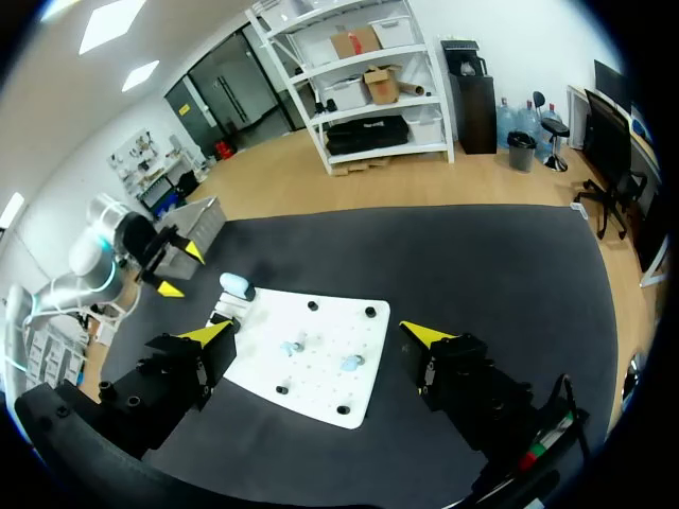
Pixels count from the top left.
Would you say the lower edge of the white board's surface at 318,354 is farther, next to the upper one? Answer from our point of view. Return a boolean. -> false
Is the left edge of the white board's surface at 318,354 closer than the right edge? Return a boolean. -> false
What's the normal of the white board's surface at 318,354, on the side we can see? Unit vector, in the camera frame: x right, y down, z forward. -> (-0.31, -0.61, -0.73)
